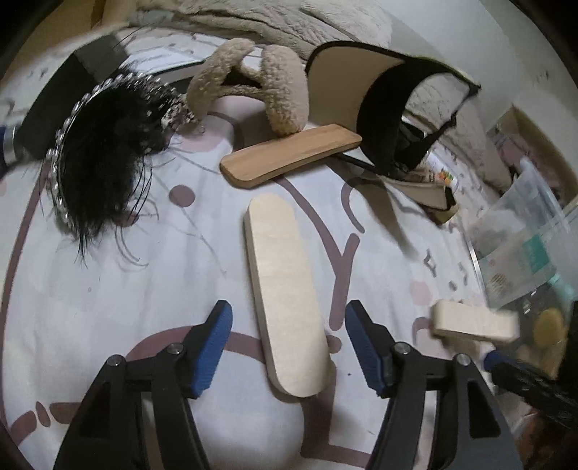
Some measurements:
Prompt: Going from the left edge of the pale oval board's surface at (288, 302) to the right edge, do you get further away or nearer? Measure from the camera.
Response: Further away

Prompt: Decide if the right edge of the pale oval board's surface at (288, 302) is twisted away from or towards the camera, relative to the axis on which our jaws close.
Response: Away from the camera

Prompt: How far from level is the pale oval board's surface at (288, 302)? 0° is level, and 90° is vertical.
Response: 6°

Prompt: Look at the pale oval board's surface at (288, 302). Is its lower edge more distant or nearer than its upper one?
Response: Nearer

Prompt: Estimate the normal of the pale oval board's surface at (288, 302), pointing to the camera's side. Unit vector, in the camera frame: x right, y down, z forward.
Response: [0.31, -0.53, -0.79]

